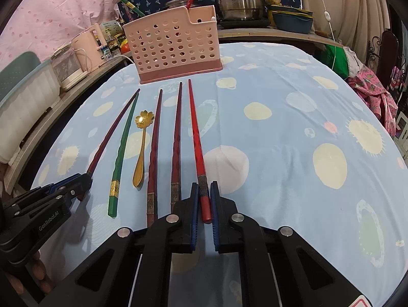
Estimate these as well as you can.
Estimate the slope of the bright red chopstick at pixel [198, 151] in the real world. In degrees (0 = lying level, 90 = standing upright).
0 deg.
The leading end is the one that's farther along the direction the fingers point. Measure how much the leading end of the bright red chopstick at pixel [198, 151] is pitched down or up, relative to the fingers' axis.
Up by 32 deg.
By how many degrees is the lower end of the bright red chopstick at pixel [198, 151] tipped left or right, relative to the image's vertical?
Right by 8 deg.
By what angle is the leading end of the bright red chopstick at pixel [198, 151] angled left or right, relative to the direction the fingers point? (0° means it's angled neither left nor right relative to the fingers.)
Left by 9 deg.
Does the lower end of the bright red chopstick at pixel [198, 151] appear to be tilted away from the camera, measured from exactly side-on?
Nope.
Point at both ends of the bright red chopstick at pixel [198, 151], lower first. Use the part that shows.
[208, 223] and [189, 79]
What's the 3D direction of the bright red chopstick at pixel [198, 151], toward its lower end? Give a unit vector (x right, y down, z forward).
x=0.12, y=0.75, z=-0.65
